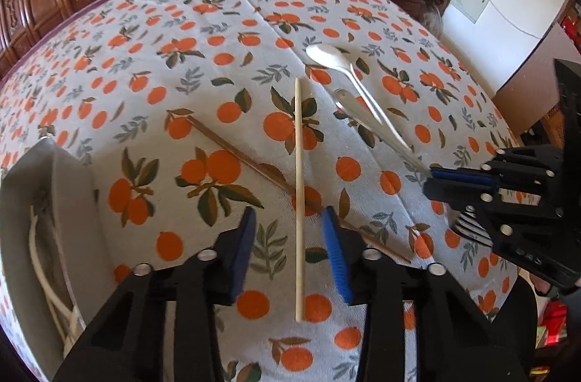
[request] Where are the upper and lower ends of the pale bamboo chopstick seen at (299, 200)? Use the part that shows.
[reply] (297, 77) and (300, 322)
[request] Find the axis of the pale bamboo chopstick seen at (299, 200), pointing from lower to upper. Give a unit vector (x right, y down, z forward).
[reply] (0.00, -0.96, 0.29)
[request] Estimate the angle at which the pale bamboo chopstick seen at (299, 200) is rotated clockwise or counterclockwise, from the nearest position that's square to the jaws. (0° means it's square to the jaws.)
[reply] 0 degrees.
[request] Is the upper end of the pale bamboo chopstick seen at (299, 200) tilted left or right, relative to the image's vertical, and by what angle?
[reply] Left by 1 degree.
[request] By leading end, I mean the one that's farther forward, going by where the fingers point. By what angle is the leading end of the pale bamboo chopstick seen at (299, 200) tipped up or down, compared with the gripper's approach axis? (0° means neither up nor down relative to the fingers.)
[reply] Up by 49 degrees.
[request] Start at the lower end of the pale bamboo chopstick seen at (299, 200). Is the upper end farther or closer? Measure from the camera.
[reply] Farther.
